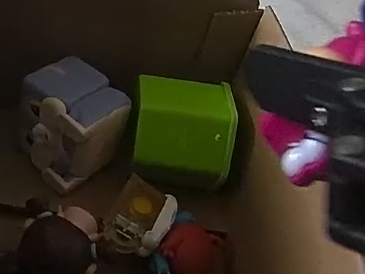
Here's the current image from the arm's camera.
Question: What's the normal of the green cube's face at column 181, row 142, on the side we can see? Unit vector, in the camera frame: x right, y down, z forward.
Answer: [0.13, 0.22, -0.97]

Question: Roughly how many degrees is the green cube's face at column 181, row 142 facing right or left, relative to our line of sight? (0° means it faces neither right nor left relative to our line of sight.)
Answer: 8 degrees right.

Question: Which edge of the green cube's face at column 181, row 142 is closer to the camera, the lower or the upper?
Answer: Upper.

